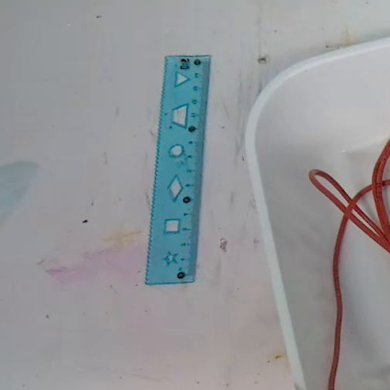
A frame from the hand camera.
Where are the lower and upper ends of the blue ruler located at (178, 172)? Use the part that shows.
(170, 287) and (185, 47)
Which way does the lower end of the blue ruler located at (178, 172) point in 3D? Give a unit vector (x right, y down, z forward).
(-0.11, 0.88, -0.46)
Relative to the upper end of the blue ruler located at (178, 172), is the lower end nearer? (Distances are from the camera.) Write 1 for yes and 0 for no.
1
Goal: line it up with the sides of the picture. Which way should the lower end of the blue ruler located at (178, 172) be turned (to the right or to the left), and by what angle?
turn it right by 3°
